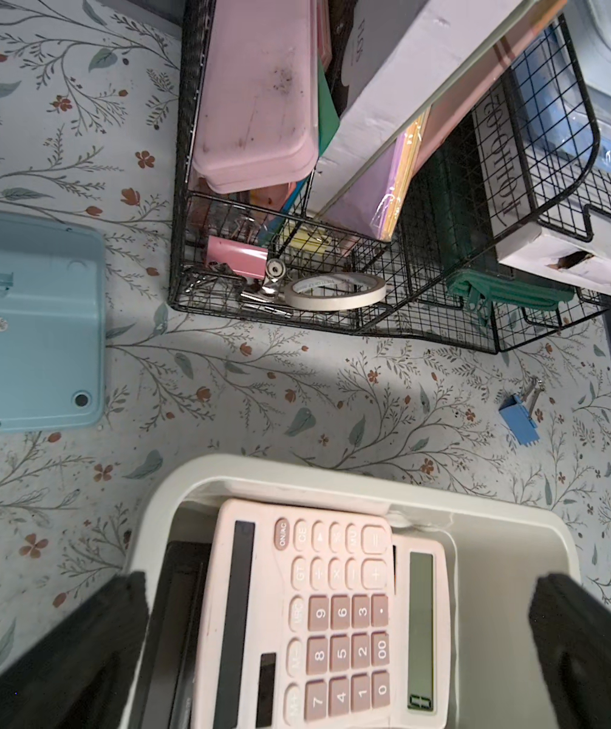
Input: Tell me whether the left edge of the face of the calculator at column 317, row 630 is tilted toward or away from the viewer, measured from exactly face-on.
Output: Toward the viewer
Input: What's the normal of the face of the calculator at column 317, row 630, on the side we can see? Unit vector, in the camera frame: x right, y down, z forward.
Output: [0.50, -0.30, -0.81]
